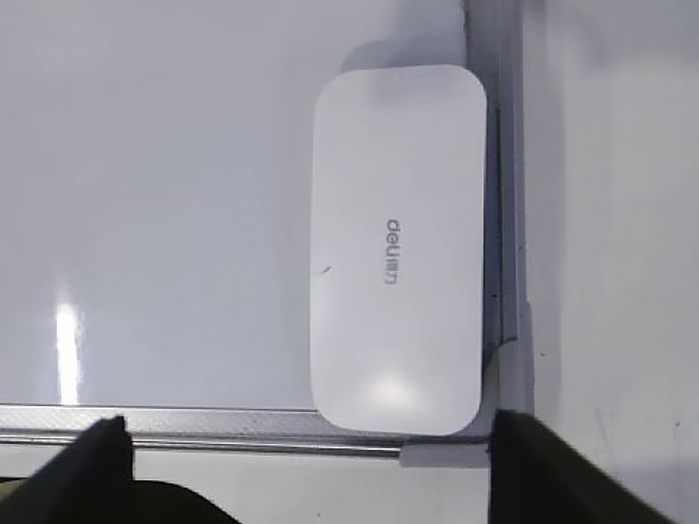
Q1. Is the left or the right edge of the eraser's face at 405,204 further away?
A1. The left edge

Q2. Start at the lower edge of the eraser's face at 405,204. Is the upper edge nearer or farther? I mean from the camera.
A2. Farther

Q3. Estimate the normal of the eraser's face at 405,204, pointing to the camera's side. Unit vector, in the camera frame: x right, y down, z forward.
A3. x=-0.23, y=-0.11, z=-0.97

